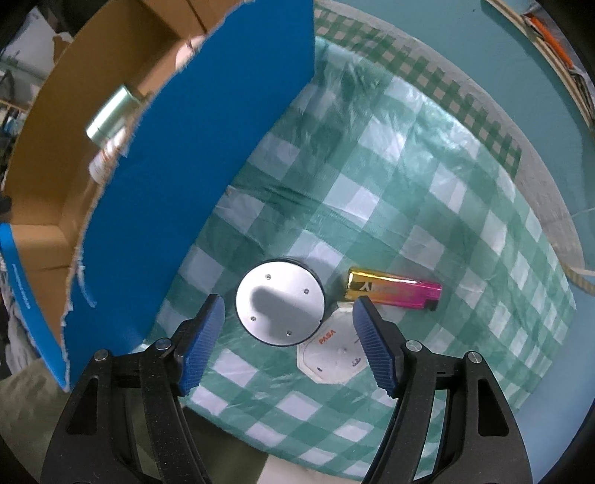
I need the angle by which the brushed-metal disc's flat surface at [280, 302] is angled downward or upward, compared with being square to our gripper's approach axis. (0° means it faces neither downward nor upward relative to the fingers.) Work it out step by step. Normal (right, down, forward): [-0.05, 0.03, -1.00]
Fingers: [-0.04, -0.26, 0.96]
Result: 14° upward
